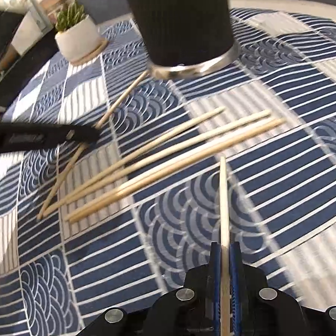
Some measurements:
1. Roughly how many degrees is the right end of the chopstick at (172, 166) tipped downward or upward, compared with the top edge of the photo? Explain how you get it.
Ends: right (283, 119); left (65, 221)
Result: Up by 25 degrees.
